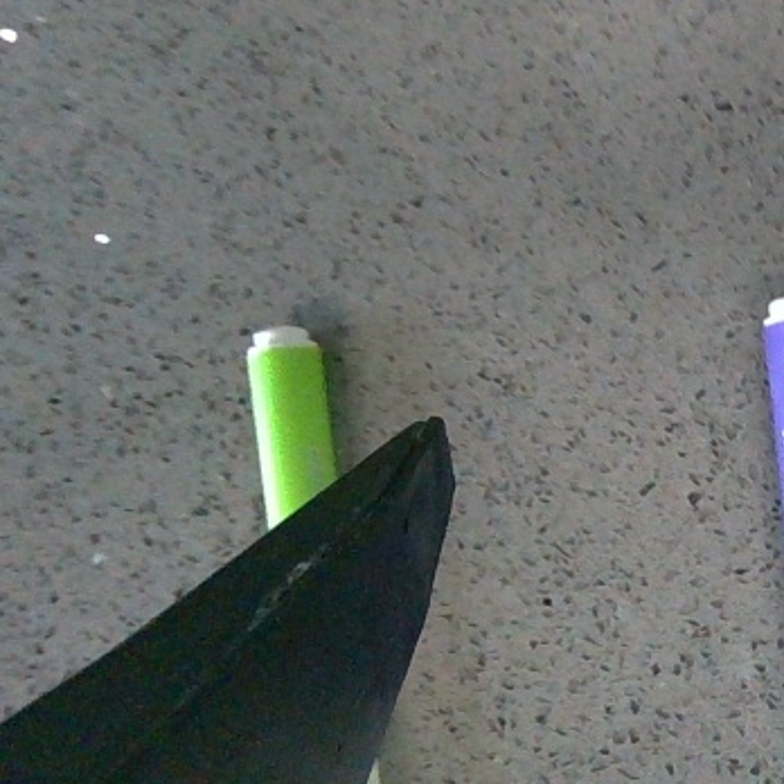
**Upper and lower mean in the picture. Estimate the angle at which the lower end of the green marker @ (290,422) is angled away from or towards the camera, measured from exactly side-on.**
7° towards

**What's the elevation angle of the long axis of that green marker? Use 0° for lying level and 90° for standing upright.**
1°

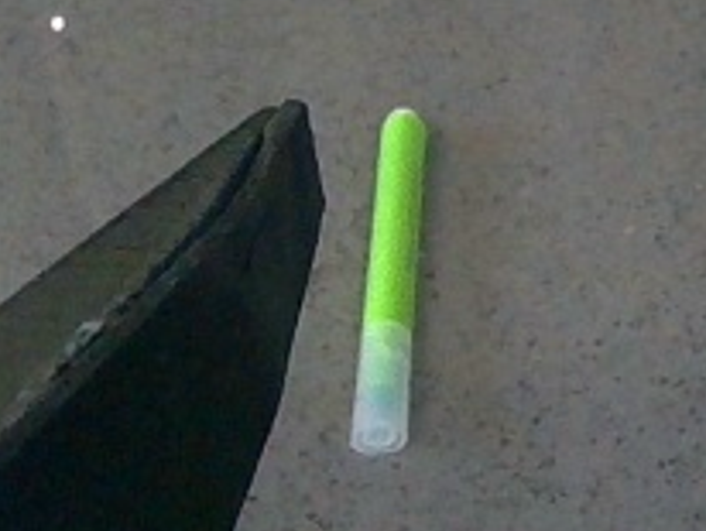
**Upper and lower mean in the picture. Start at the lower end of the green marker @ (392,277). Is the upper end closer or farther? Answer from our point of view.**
Farther

